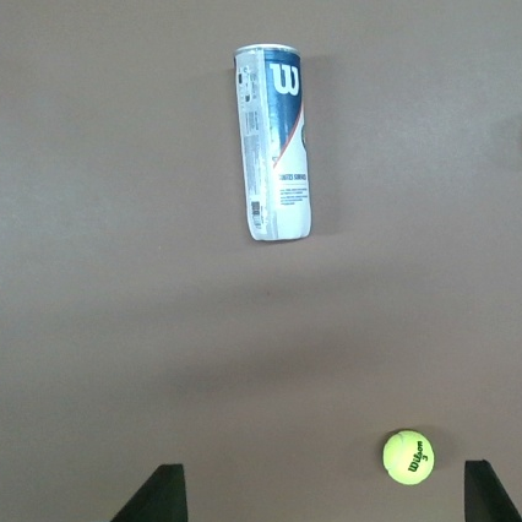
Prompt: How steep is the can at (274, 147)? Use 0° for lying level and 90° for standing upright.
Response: 4 degrees.

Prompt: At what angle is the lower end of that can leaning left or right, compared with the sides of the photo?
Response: 5 degrees right.

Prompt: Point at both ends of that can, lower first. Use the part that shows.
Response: (283, 239) and (264, 44)

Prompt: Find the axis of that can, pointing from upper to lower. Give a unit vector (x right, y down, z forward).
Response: x=0.10, y=0.98, z=0.18

